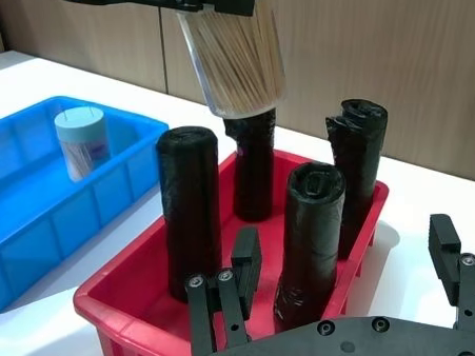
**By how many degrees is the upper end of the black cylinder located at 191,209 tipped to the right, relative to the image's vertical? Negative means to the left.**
-4

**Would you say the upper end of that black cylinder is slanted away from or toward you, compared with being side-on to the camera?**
toward me

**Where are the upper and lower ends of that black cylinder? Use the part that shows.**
185,126 and 197,299

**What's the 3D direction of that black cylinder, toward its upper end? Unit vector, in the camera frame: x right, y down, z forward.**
[-0.02, -0.82, -0.58]

